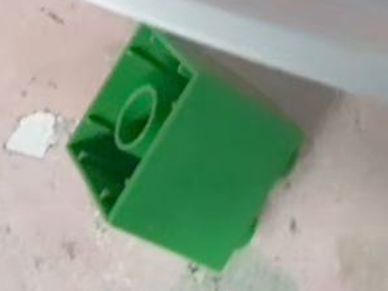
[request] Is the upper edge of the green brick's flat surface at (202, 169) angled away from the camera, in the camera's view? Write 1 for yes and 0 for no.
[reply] 0
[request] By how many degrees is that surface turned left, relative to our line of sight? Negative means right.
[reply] -24
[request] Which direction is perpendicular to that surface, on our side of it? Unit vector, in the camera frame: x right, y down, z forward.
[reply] [0.37, 0.40, -0.84]
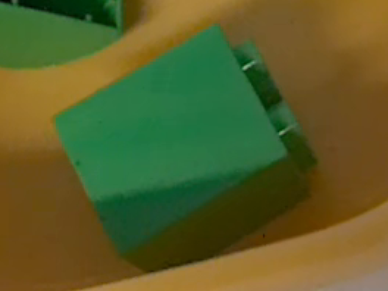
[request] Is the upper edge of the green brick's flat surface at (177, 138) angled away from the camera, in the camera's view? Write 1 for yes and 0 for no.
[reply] 1
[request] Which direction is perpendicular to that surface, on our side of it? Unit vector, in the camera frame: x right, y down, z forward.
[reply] [-0.25, -0.27, -0.93]
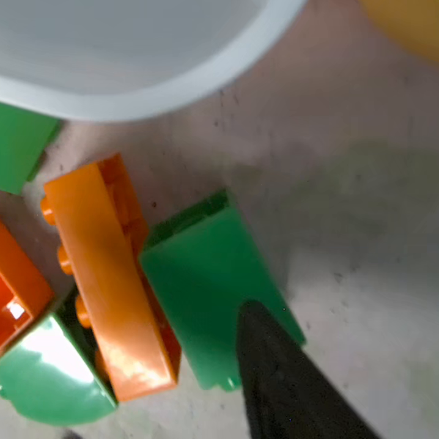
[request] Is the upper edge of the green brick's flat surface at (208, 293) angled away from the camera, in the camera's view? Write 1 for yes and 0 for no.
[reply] 0
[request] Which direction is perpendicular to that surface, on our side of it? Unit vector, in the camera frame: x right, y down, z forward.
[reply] [0.04, 0.22, -0.97]
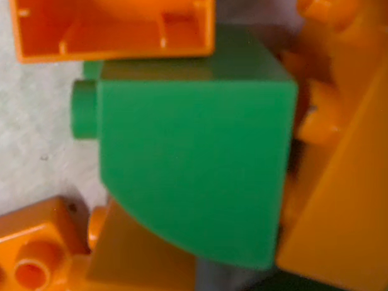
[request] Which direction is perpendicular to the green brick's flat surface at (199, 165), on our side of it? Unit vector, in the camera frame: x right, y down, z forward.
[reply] [0.09, 0.48, -0.87]
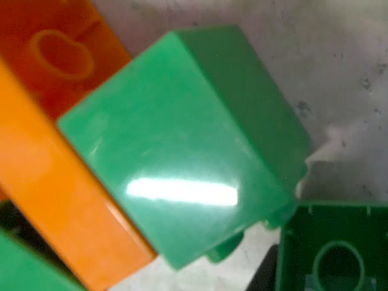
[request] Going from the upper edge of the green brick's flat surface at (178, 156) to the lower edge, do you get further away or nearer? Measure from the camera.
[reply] further away
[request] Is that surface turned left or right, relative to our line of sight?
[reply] left
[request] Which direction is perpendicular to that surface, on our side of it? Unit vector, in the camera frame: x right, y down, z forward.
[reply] [-0.44, 0.37, -0.82]
